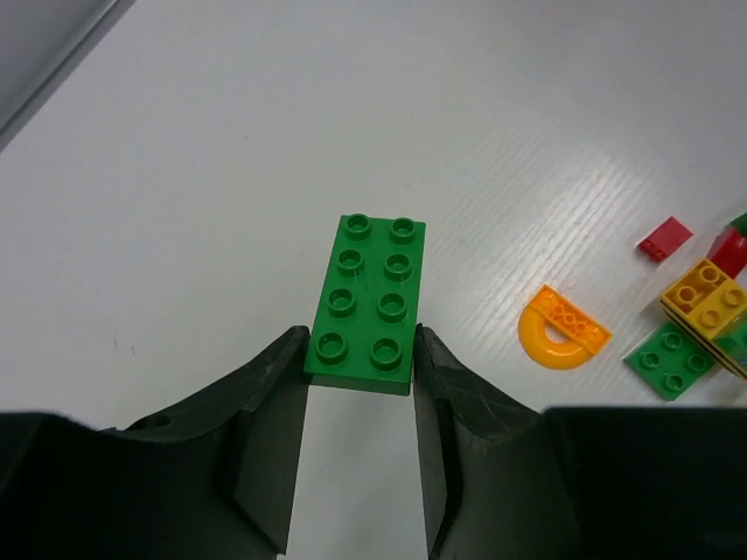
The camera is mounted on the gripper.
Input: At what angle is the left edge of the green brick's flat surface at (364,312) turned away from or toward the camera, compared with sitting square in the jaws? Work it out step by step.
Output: Normal (right, down, forward): [0.00, -0.58, -0.81]
Line between the fingertips: [1.00, -0.01, -0.01]
Result: Toward by 1 deg.
